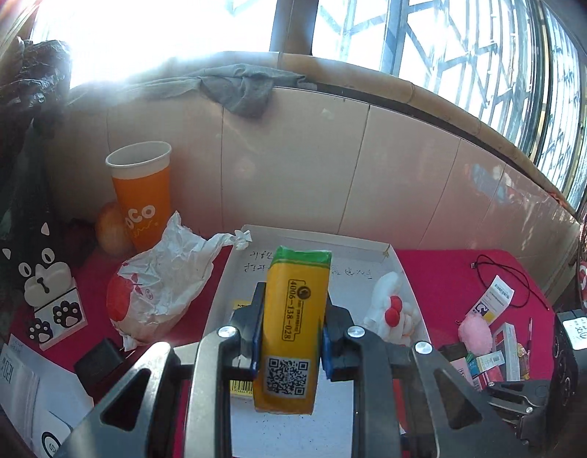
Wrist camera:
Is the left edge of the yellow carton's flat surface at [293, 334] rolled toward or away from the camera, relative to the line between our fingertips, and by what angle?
2° toward
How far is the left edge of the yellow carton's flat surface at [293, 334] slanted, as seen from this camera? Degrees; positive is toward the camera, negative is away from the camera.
4
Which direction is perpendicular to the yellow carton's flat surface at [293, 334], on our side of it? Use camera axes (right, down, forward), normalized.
[0.06, -0.35, -0.94]
